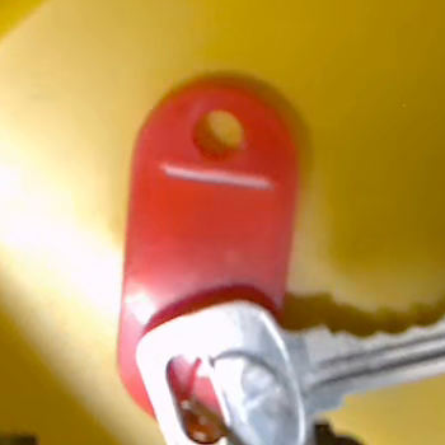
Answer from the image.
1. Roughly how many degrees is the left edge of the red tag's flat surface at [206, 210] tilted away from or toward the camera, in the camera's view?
4 deg away
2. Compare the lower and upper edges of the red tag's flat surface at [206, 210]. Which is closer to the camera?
upper
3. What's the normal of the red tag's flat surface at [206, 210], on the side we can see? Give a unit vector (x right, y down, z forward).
x=-0.05, y=0.44, z=-0.90
